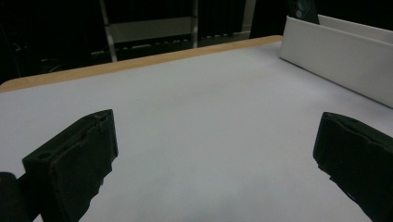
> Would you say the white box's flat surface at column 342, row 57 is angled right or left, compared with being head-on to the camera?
Left
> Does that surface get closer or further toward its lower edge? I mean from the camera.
Further
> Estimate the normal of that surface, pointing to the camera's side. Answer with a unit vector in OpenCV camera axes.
[-0.85, 0.33, -0.40]
